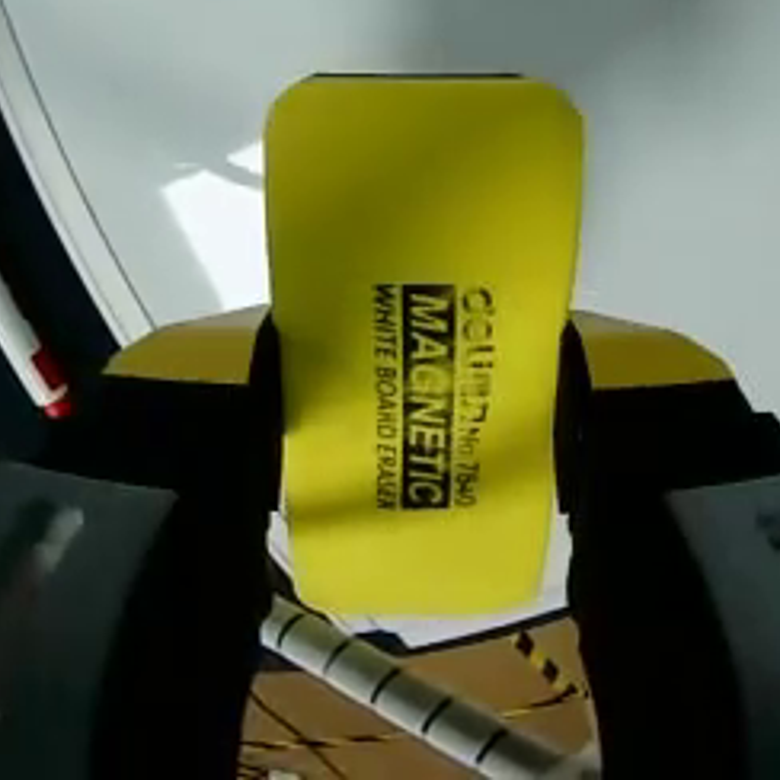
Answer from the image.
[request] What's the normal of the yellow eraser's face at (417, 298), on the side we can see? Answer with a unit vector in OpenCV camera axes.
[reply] [-0.05, 0.41, -0.91]
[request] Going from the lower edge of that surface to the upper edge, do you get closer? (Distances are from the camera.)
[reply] Yes
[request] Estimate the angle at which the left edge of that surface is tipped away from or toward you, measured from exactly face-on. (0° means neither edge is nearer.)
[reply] Away by 1°
